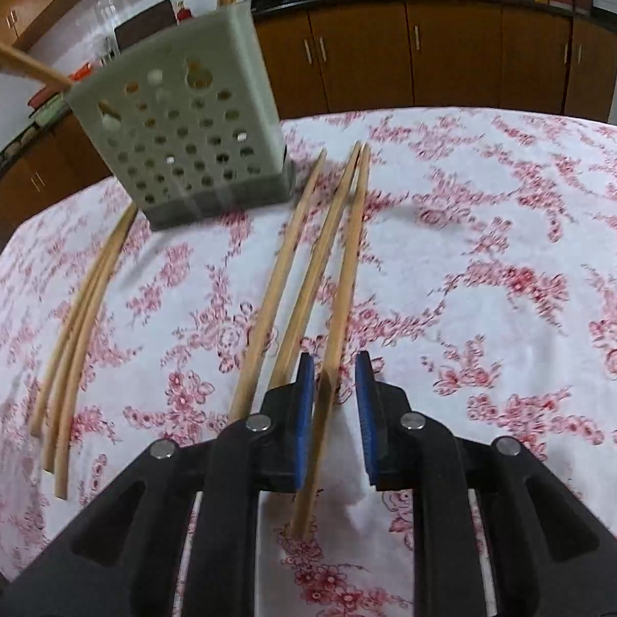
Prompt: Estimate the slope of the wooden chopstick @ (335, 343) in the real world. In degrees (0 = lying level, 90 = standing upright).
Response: 1°

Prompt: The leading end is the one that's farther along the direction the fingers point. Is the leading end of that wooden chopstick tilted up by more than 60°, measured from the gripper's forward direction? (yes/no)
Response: no

